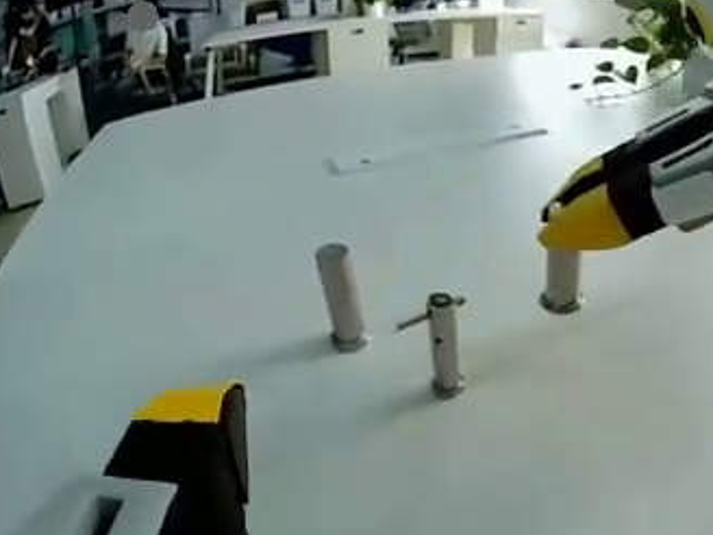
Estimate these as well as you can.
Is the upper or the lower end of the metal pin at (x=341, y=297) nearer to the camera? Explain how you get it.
Ends: lower (x=353, y=350); upper (x=330, y=244)
Axis, upper to lower (right, down, forward): [0.14, 0.84, 0.53]
Result: The upper end
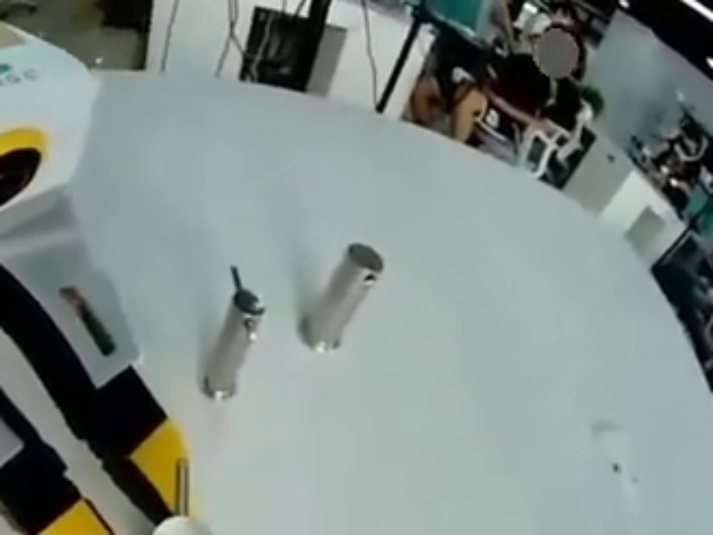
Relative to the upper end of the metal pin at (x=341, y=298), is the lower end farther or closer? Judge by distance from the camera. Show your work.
Ends: lower (x=310, y=348); upper (x=371, y=248)
Axis, upper to lower (right, down, forward): [-0.43, 0.70, 0.56]
Result: Farther
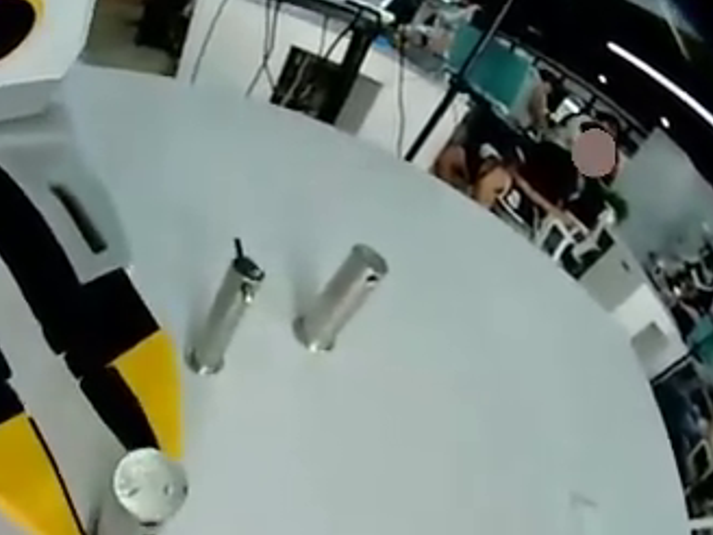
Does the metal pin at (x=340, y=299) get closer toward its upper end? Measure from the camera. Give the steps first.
Ends: upper (x=376, y=253); lower (x=303, y=344)
Axis, lower to upper (right, down, forward): [0.54, -0.68, -0.49]
Result: Yes
